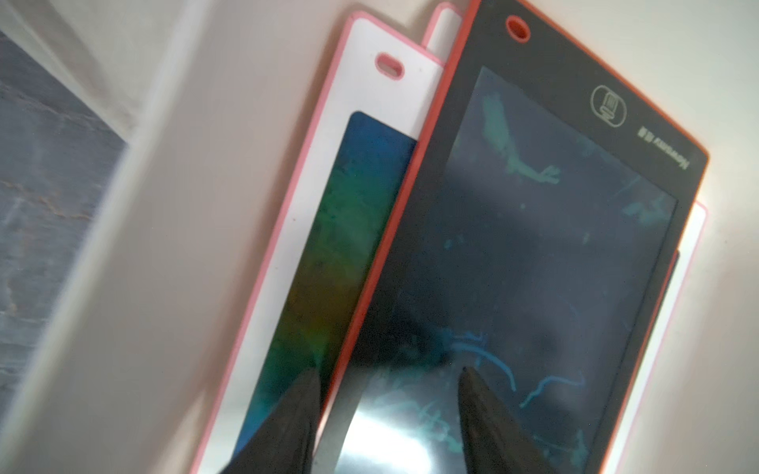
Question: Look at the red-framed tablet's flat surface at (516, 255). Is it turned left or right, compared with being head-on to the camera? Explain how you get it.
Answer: Normal (right, down, forward): [0.21, 0.08, -0.97]
Result: right

